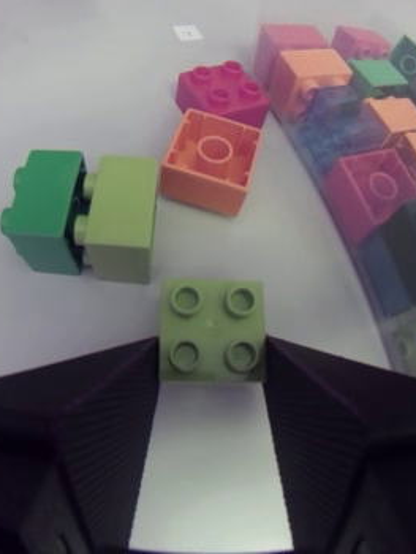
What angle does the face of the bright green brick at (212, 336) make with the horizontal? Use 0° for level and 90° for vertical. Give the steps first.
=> Normal (right, down, forward): x=0.00, y=-0.27, z=-0.96
Up: x=0.15, y=-0.34, z=-0.93
Result: 10°.
